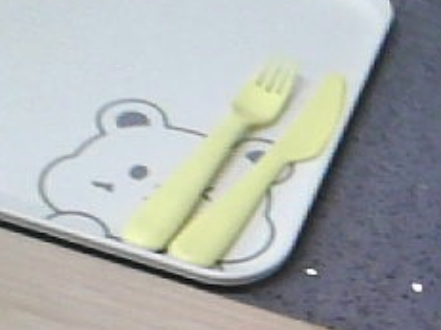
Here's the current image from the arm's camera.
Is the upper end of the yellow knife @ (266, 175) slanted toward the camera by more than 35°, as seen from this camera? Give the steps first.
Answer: Ends: upper (350, 84); lower (182, 264)
Axis, lower to upper (right, down, forward): [0.54, -0.54, 0.65]
Result: no
